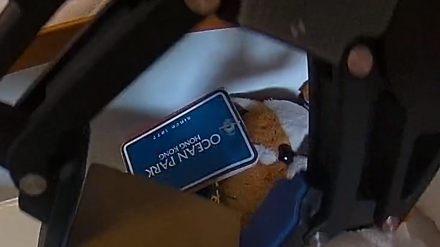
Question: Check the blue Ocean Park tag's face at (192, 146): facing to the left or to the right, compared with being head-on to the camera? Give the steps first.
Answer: Normal (right, down, forward): x=-0.19, y=-0.34, z=-0.92
Result: Left

